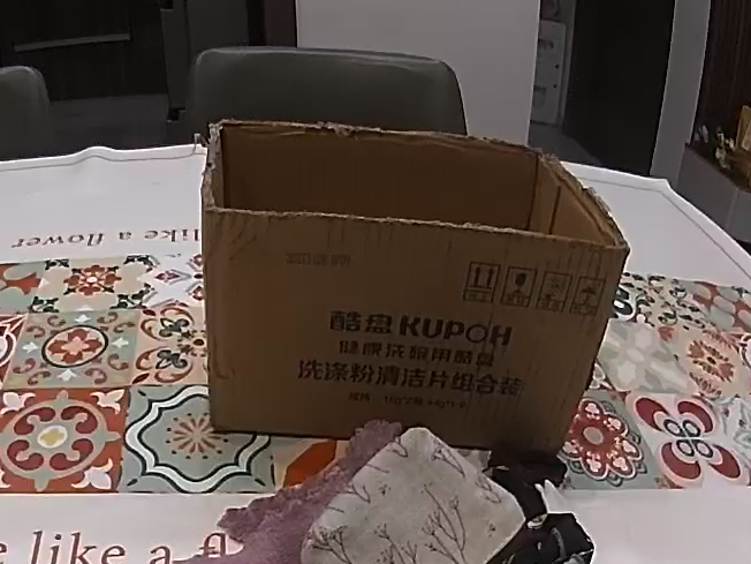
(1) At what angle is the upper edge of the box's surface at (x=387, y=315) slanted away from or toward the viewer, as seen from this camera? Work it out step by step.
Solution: Normal (right, down, forward): [0.10, 0.52, -0.85]
Result: Toward by 34 degrees
